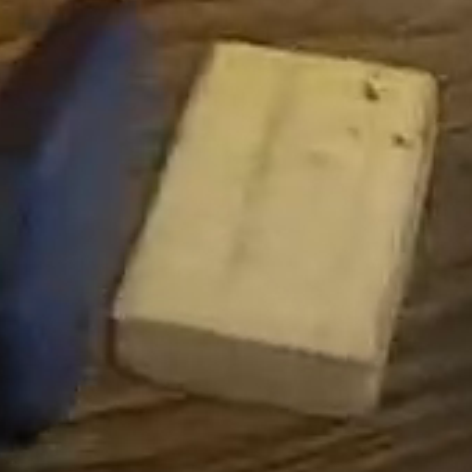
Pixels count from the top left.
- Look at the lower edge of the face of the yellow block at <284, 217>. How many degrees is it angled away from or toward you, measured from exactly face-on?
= toward me by 34°
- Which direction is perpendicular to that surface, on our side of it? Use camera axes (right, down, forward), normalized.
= x=-0.01, y=-0.55, z=-0.83
